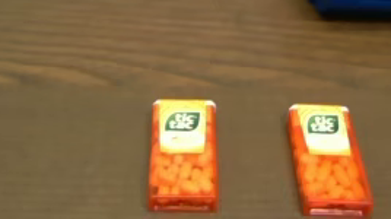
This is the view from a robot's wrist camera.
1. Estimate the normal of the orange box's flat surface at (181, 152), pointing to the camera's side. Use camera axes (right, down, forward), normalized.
(0.05, -0.60, -0.80)
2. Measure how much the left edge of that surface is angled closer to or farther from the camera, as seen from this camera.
2° closer to the camera.
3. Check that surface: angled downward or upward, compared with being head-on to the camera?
Upward.
